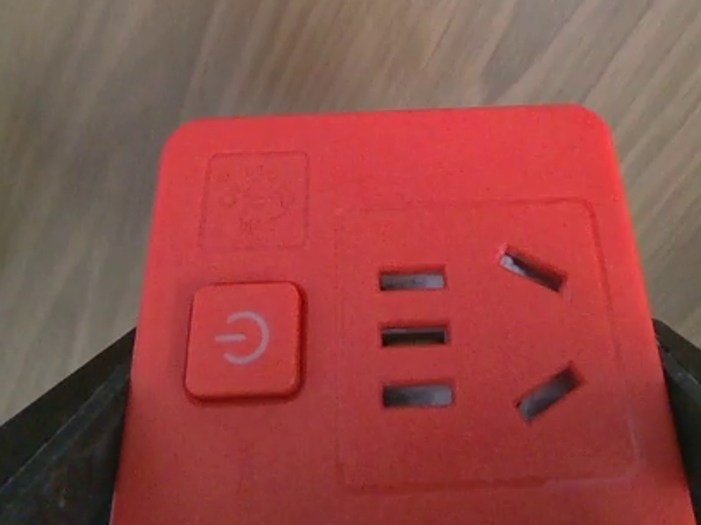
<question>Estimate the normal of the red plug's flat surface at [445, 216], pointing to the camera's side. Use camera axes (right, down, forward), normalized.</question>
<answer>[-0.06, -0.28, -0.96]</answer>
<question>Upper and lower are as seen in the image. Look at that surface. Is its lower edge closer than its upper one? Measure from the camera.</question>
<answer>yep</answer>
